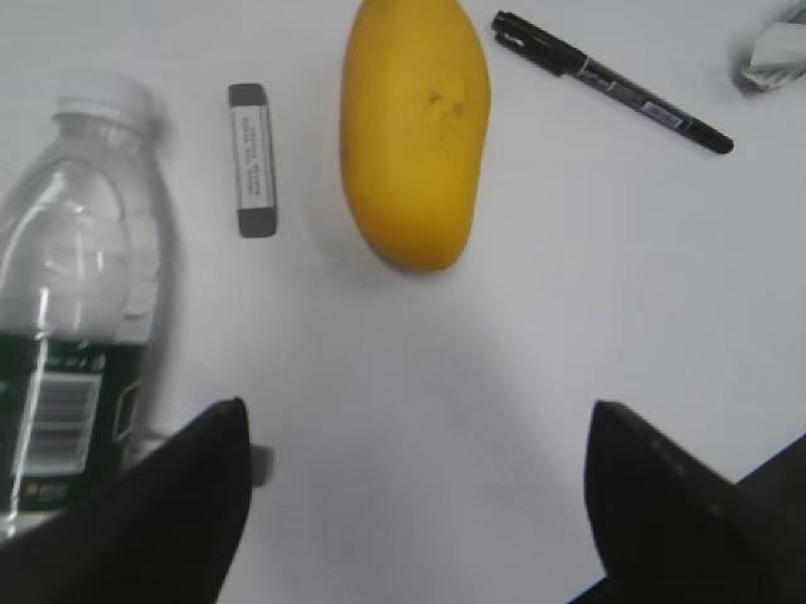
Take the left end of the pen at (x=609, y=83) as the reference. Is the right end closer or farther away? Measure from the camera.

farther away

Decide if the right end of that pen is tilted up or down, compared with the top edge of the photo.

down

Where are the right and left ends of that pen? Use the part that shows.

(x=732, y=149) and (x=493, y=21)

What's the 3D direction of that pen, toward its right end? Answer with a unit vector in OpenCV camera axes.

x=0.90, y=0.40, z=0.19

